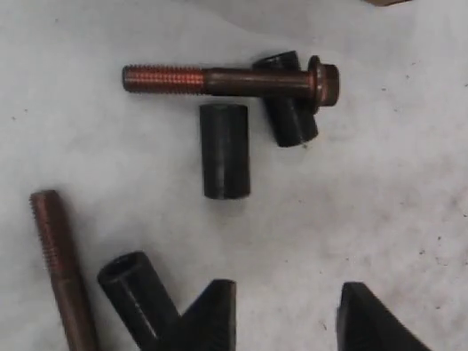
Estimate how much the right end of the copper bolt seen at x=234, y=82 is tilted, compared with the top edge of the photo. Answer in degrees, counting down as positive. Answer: 2
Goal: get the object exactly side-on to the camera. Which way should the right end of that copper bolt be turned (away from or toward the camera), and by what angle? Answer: Turn it 5° toward the camera.
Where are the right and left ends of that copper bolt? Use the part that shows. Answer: x=339, y=86 and x=122, y=77
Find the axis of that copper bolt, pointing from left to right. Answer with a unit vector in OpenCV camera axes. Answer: (1.00, 0.00, 0.08)
